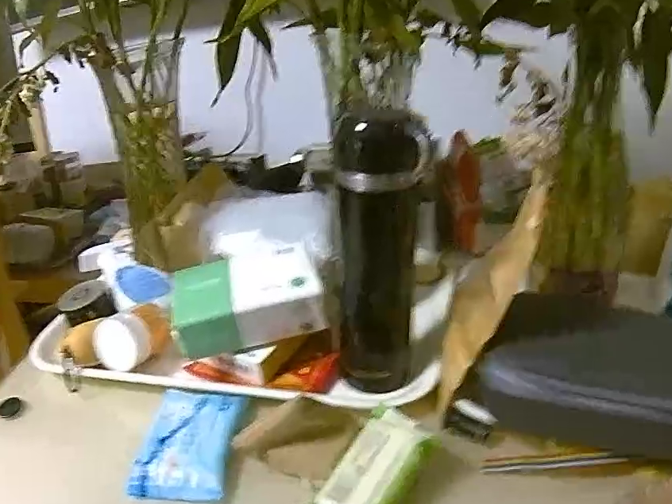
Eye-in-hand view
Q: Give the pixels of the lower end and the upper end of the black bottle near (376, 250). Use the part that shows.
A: (374, 392) and (378, 108)
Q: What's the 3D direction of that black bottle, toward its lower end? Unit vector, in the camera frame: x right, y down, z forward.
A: (0.02, 0.90, 0.44)
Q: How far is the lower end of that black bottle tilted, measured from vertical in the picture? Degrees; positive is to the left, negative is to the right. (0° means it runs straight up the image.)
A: 1
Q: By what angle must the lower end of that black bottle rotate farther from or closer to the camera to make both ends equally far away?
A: Turn it closer to the camera by 27 deg.
